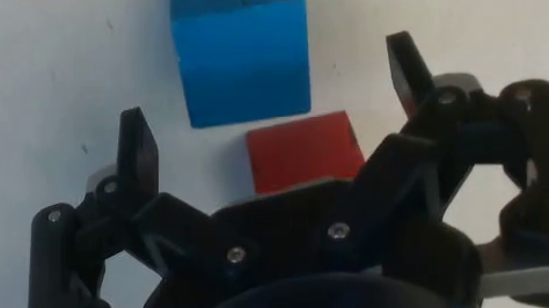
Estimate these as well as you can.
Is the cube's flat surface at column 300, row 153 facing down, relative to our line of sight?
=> No.
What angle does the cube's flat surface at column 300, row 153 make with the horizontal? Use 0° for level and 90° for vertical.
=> 89 deg.
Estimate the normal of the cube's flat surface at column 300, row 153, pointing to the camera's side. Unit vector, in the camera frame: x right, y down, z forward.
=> (-0.13, -0.75, -0.64)
